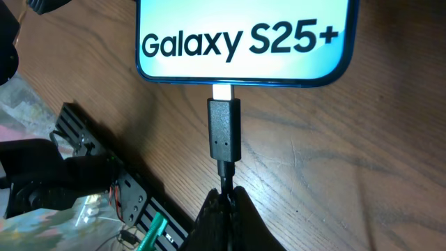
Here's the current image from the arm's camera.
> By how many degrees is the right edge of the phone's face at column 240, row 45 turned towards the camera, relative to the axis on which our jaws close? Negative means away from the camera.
23
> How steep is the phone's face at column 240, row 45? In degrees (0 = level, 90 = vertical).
12 degrees
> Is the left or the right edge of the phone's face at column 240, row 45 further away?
Left
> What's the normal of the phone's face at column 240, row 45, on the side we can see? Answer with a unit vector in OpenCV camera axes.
x=-0.38, y=0.13, z=-0.91
